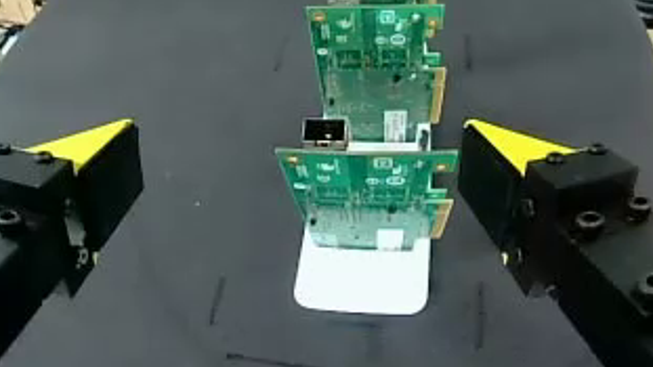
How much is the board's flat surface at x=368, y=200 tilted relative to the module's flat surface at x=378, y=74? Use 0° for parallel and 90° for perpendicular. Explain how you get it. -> Normal (right, down, forward): (-0.13, 0.91, -0.40)
Other normal: (-0.16, 0.90, -0.41)
Result: 2 degrees
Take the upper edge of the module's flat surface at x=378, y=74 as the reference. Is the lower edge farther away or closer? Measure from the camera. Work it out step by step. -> Normal (right, down, forward): (-0.16, 0.90, -0.41)
Result: Farther away
